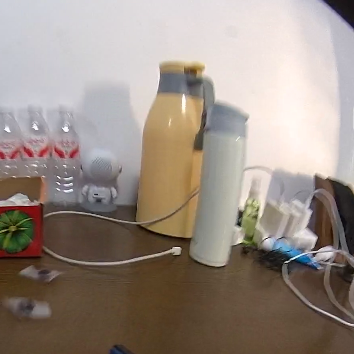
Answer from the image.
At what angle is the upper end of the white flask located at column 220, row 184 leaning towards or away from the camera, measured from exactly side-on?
Towards by 7 deg
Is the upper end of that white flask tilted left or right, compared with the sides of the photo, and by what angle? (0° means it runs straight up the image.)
Right by 7 deg
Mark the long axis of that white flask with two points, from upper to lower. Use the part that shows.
column 226, row 102 and column 205, row 265
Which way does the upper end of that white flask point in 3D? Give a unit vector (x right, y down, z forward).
(0.13, -0.98, -0.12)
